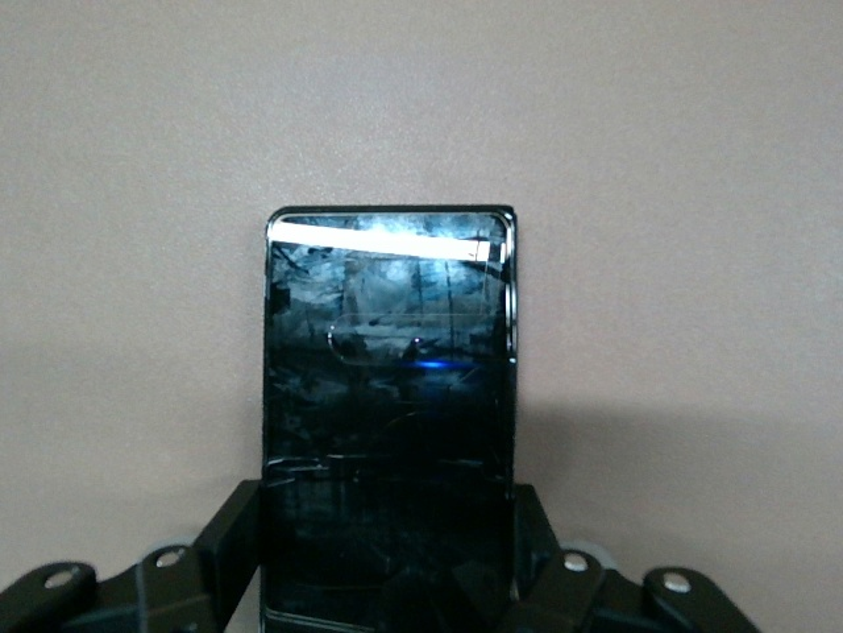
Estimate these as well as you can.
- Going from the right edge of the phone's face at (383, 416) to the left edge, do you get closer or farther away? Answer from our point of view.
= farther away
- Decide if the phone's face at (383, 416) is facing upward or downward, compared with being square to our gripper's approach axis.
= upward
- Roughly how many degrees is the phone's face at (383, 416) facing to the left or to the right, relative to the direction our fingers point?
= to the left by 4 degrees
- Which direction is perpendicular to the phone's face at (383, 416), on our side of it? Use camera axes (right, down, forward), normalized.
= x=-0.07, y=-0.05, z=-1.00
